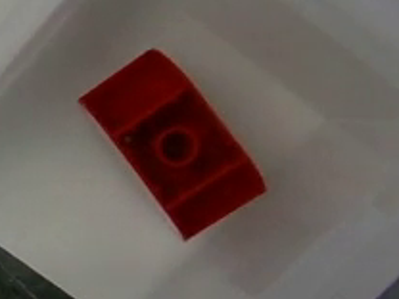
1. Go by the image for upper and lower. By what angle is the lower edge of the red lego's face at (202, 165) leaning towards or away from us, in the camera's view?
4° away
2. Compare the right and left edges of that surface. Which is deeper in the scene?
right
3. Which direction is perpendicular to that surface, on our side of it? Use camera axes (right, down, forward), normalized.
x=0.17, y=0.05, z=-0.98
